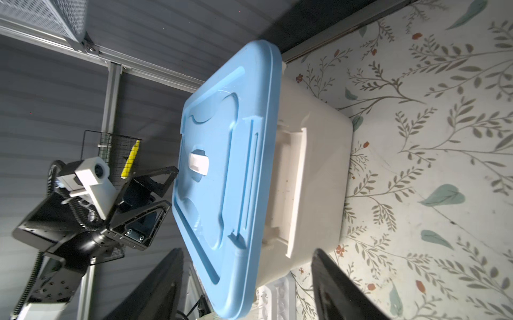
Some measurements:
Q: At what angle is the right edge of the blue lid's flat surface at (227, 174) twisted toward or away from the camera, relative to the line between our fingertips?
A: toward the camera by 59 deg
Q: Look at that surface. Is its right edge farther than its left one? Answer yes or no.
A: no
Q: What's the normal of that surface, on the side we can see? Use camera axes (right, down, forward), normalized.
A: [-0.82, -0.08, -0.56]
